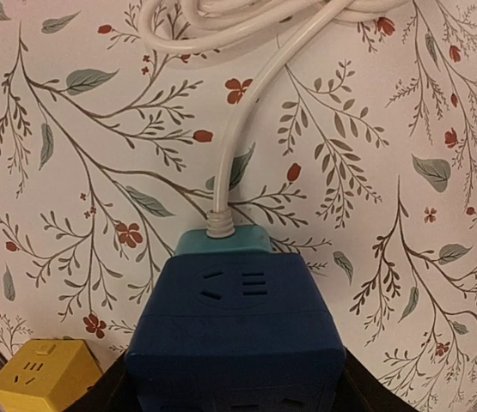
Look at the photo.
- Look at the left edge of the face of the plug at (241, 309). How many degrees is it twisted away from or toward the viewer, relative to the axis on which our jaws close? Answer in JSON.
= {"direction": "none", "degrees": 0}
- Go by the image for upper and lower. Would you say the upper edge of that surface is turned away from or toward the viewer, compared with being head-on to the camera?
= away
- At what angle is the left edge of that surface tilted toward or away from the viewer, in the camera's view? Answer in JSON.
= {"direction": "none", "degrees": 0}
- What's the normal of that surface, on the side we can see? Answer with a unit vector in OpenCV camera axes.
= (-0.01, -0.95, -0.31)
